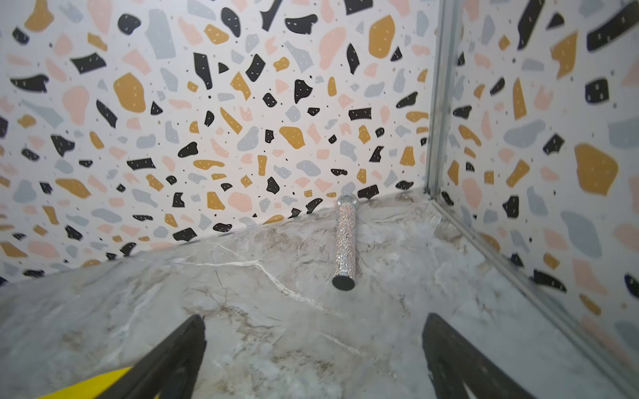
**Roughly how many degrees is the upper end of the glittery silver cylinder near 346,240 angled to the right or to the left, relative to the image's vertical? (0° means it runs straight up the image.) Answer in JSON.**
{"direction": "right", "degrees": 1}

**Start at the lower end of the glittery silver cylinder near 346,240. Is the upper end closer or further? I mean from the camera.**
further

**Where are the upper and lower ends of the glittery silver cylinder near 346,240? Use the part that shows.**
346,193 and 345,290

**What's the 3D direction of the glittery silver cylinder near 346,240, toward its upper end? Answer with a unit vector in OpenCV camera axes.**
x=0.11, y=-0.58, z=0.81

